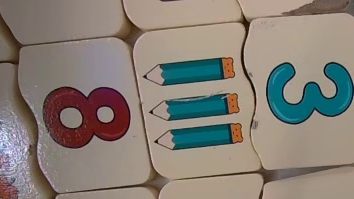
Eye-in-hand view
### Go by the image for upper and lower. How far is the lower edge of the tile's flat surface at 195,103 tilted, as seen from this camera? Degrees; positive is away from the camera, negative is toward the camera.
-5

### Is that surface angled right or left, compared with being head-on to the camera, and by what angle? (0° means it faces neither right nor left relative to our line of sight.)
left by 11 degrees

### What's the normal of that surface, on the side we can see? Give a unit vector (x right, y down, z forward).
(-0.23, -0.08, -0.97)

